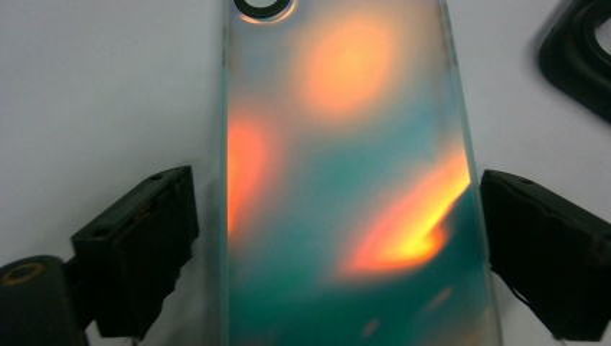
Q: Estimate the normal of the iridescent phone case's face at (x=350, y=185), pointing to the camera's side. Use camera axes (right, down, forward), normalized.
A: [0.00, -0.22, -0.98]
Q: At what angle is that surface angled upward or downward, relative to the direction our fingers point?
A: Up by 31 deg.
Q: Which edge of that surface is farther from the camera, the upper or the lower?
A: Upper.
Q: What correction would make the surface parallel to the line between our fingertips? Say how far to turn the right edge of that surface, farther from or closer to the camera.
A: 0 deg.
